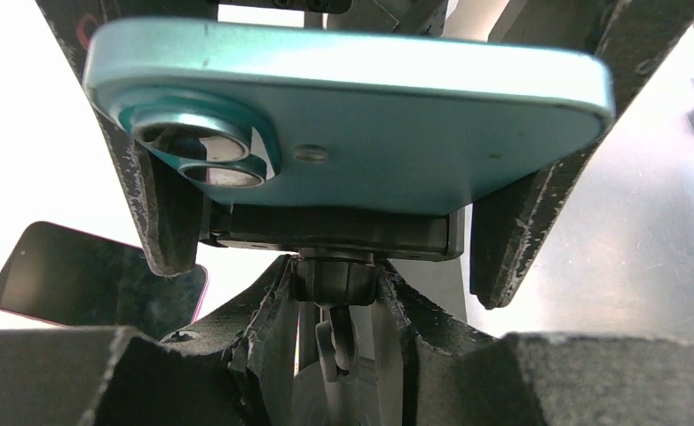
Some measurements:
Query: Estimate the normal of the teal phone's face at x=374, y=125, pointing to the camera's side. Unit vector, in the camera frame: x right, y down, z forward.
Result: (-0.04, 0.97, -0.25)
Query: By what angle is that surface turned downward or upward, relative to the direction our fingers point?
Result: 26 degrees down.
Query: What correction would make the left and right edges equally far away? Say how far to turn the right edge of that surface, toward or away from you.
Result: Turn it 2 degrees away from me.
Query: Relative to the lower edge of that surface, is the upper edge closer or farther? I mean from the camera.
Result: Closer.
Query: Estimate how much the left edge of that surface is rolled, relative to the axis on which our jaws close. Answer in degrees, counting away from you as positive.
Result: 3
